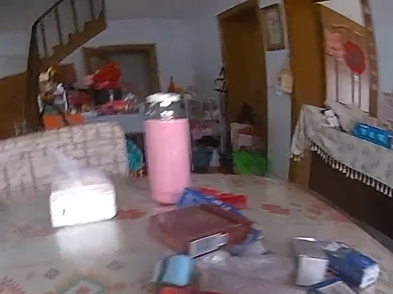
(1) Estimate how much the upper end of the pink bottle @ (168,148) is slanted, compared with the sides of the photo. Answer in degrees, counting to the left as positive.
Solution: 2
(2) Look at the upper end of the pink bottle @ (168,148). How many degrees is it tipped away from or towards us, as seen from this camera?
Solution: towards us by 5°
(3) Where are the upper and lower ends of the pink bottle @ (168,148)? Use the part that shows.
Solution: (165,93) and (170,204)
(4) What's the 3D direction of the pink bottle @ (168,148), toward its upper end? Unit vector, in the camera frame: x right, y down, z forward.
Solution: [0.02, -1.00, -0.07]
